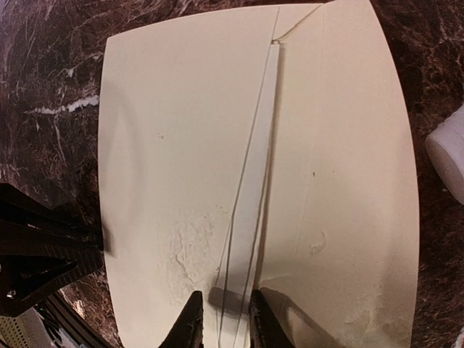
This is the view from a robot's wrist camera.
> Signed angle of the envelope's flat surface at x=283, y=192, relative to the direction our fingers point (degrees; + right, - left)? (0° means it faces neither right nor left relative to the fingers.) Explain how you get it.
Normal (right, down, forward): [-0.42, 0.13, -0.90]
Fingers: [-0.02, -0.43, 0.90]
Result: -27
